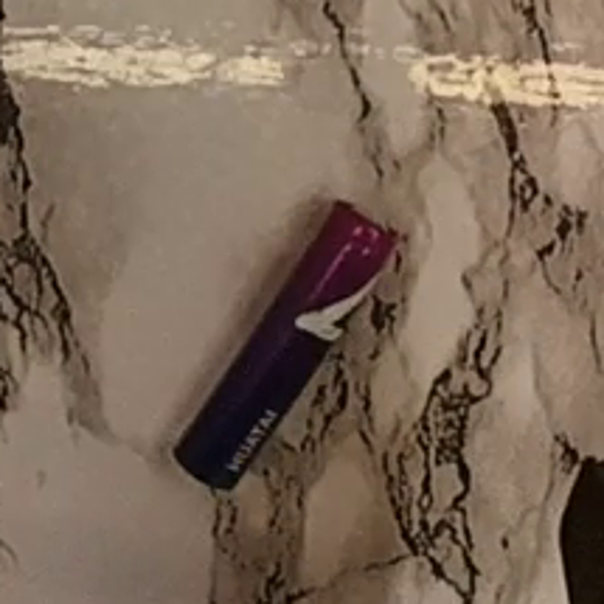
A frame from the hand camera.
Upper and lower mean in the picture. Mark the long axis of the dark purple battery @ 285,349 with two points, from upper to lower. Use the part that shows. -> 369,219 and 197,478
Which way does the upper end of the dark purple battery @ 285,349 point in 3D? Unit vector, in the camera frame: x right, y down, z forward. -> (0.53, -0.83, -0.19)
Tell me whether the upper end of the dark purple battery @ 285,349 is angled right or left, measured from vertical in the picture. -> Right.
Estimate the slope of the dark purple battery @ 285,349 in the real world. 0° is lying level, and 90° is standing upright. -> 0°.
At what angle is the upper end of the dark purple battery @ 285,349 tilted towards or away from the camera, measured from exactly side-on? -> 14° towards.
